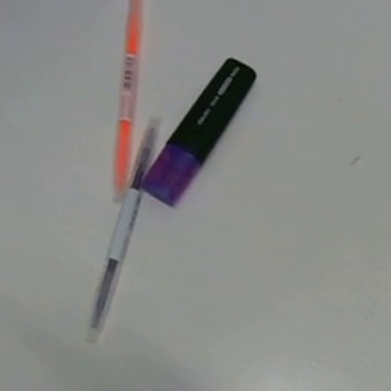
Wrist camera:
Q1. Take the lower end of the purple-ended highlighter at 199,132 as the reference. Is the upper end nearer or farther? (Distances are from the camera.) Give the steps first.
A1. Ends: upper 245,63; lower 155,197
Axis, lower to upper (right, down, forward): [0.54, -0.79, 0.30]
Result: farther

